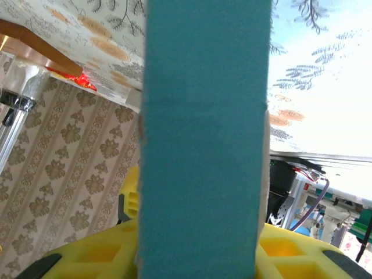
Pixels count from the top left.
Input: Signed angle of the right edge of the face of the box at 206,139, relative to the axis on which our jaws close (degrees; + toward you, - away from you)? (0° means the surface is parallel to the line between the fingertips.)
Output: -5
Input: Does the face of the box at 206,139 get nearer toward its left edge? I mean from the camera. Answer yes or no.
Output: yes
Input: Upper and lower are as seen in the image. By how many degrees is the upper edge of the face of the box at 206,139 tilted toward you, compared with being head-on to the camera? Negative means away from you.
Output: 3
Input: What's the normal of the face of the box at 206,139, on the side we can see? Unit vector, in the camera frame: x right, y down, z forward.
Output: (0.09, 0.06, -0.99)
